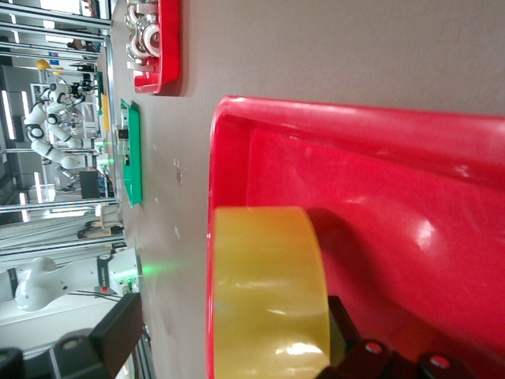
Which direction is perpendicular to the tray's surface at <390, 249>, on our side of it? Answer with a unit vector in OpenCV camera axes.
[-0.89, 0.08, -0.45]
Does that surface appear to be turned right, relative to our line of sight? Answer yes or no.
No.
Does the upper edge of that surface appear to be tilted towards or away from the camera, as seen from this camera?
Towards the camera.
